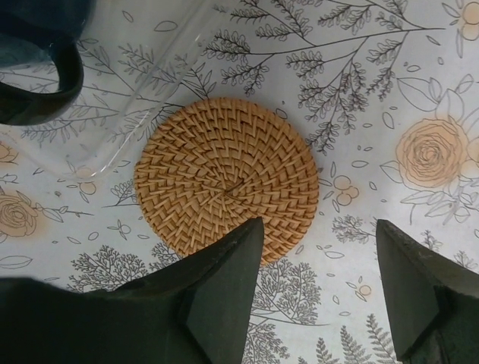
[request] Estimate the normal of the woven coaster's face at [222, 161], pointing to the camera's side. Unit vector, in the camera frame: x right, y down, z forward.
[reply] (-0.22, 0.28, -0.93)
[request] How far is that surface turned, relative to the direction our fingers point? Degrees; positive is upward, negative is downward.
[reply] 33
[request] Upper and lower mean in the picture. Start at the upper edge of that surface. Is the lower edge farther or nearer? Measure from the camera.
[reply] farther
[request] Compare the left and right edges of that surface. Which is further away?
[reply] left
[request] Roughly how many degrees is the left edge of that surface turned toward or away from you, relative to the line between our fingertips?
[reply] toward by 1°
